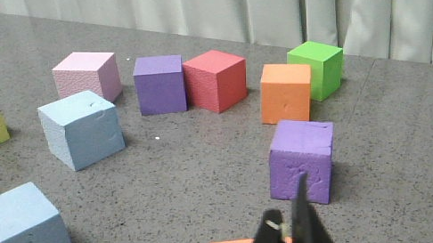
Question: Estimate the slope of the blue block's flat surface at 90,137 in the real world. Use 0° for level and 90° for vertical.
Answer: 90°

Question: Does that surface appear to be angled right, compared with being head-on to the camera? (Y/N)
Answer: Y

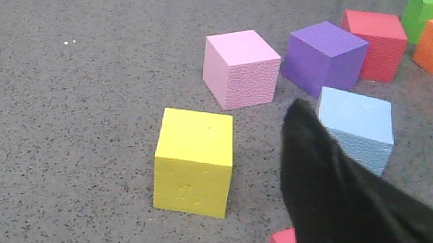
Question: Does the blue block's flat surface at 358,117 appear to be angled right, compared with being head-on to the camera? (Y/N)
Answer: Y

